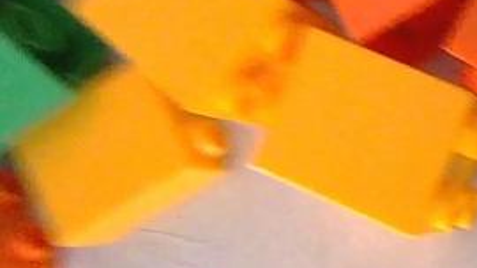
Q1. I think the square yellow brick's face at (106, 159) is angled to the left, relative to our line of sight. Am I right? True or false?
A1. True.

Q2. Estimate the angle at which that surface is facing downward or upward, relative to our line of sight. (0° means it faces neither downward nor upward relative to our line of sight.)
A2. 4° up.

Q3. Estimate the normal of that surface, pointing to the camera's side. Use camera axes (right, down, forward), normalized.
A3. x=-0.50, y=-0.09, z=-0.86

